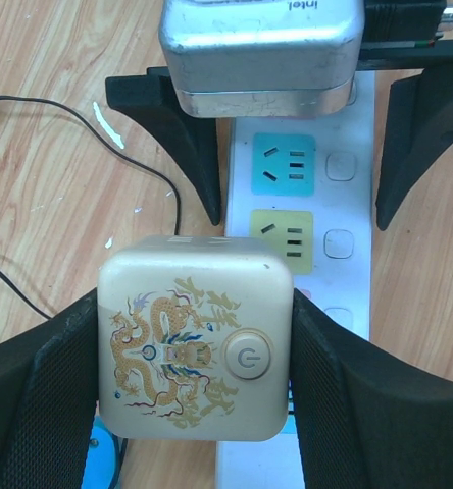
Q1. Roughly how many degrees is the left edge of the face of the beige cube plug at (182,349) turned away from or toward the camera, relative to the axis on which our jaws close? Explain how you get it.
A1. Normal (right, down, forward): [0.01, 0.06, -1.00]
Line between the fingertips: [1.00, 0.00, 0.02]
Result: 1° away.

